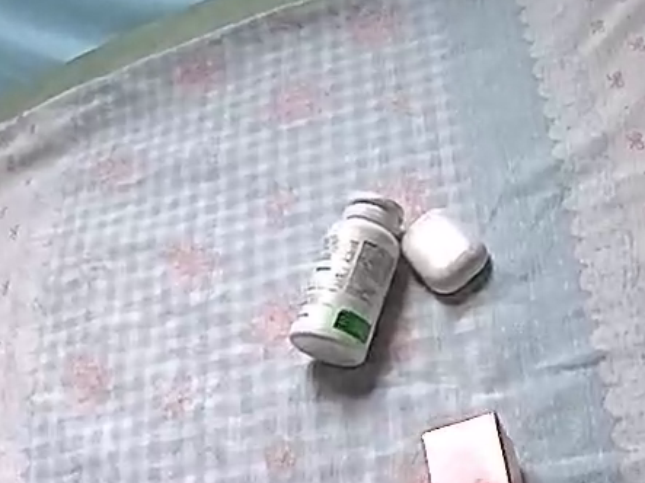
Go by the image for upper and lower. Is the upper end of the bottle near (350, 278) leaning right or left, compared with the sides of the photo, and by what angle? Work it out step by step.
Ends: upper (381, 194); lower (320, 362)
Result: 20 deg right
